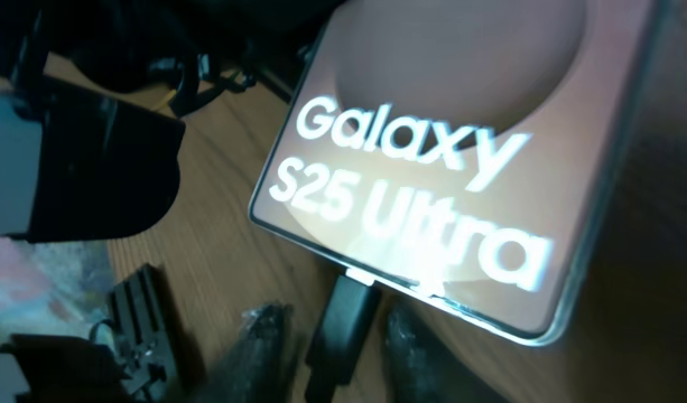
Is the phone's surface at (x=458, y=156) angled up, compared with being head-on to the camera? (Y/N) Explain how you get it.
Normal (right, down, forward): [-0.49, -0.26, -0.83]
Result: Y
